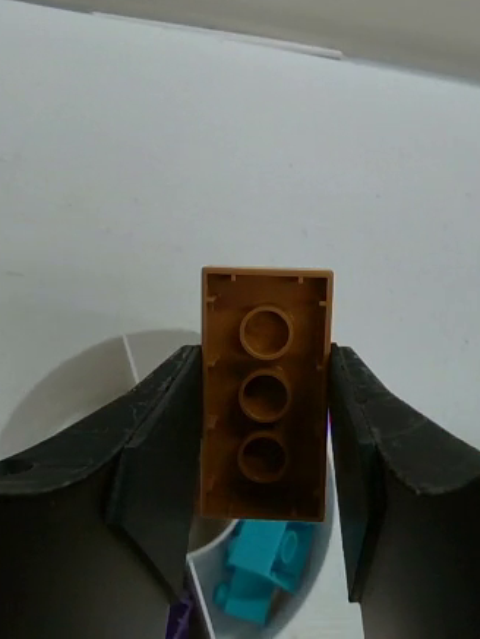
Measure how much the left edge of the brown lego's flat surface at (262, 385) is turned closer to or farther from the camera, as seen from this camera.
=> 5 deg farther
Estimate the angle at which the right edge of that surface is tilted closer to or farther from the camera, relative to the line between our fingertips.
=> 2 deg closer
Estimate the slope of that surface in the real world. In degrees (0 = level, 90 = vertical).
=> 34 deg
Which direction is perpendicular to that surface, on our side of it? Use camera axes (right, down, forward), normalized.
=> [-0.12, 0.05, -0.99]
